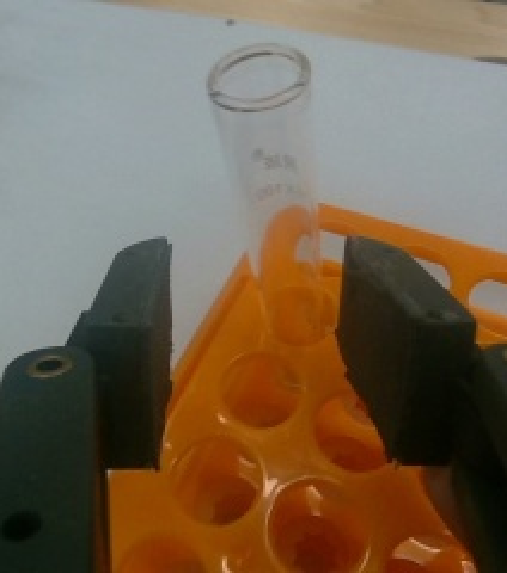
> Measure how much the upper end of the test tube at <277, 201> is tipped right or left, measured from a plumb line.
6 degrees left.
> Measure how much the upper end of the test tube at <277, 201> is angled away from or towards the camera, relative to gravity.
3 degrees towards.
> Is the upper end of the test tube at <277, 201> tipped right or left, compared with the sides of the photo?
Left.
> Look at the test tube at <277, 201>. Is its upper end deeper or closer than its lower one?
Closer.
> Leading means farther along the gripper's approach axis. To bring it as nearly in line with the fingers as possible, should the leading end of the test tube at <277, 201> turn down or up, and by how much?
Turn it 51 degrees up.
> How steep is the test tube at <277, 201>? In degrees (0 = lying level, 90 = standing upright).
84 degrees.
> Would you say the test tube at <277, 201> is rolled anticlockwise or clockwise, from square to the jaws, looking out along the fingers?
Anticlockwise.
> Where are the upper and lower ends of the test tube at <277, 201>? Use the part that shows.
<251, 46> and <301, 345>
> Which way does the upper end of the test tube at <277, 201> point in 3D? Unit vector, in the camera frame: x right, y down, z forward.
(-0.15, -0.54, -0.83)
